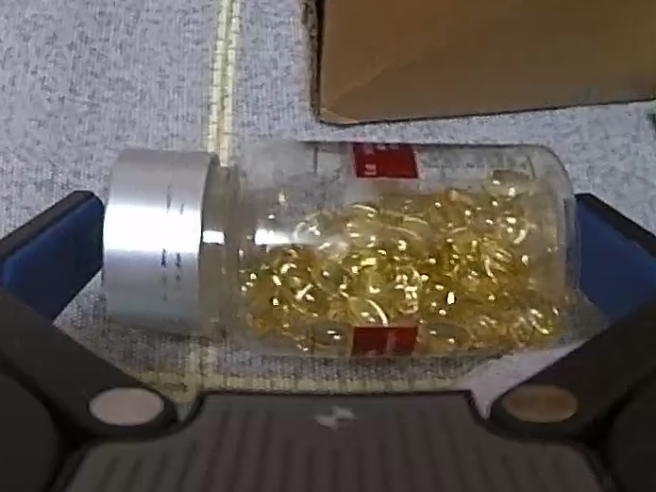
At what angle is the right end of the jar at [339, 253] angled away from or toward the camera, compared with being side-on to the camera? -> Away from the camera by 1°.
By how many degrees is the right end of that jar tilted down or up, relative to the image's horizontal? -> Down by 1°.
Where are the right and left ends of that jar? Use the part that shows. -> [575, 248] and [103, 241]
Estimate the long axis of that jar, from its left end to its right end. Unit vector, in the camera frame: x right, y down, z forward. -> x=1.00, y=0.02, z=0.00
